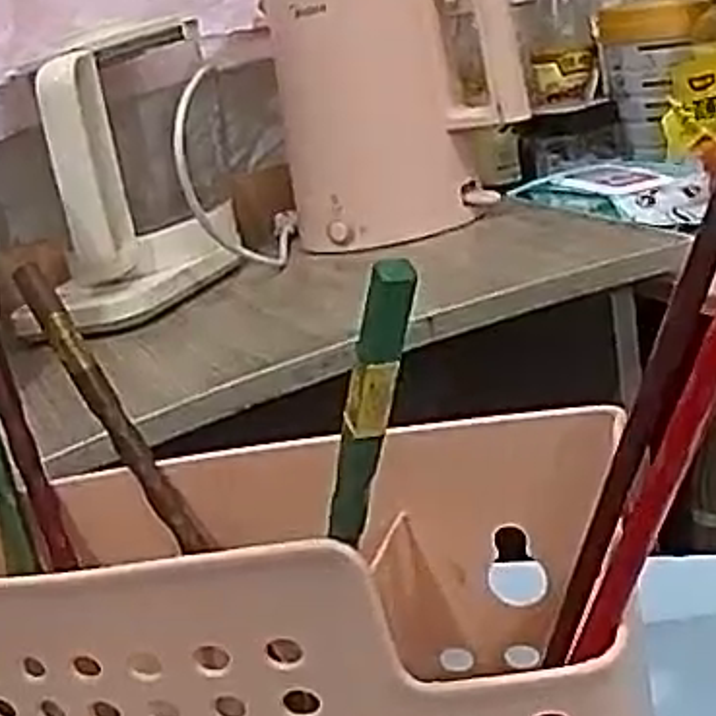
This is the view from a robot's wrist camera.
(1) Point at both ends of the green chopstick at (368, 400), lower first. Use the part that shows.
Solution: (343, 543) and (397, 258)
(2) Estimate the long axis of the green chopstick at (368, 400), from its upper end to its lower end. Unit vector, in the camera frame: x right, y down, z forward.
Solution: (-0.12, 0.77, 0.63)
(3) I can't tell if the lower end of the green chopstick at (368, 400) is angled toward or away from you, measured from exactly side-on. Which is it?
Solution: Away from me.
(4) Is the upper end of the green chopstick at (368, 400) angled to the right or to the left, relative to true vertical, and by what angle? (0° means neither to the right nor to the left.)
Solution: 21 deg to the right.
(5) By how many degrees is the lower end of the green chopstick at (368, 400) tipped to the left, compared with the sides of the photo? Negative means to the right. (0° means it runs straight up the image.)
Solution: 11
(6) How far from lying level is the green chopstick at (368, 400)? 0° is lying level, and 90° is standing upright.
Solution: 60 deg.
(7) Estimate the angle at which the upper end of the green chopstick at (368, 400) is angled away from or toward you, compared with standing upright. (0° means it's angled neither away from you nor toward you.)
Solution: 24 deg toward me.
